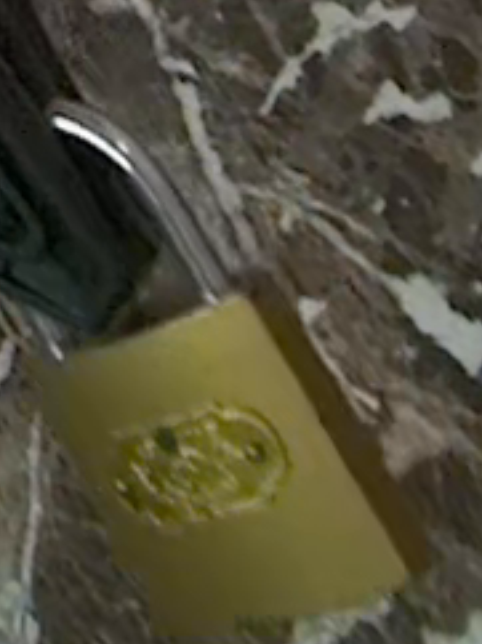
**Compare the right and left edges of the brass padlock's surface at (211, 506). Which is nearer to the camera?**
Right.

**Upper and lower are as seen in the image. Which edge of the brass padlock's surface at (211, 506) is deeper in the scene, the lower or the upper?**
Lower.

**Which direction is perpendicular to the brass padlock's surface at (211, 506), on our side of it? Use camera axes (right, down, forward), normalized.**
[-0.37, 0.37, -0.85]

